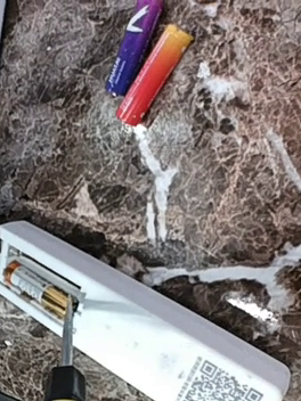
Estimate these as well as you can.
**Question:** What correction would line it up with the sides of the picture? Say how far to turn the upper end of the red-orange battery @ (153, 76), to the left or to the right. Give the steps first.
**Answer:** Ends: upper (181, 29); lower (125, 123)
Result: Turn it 31° left.

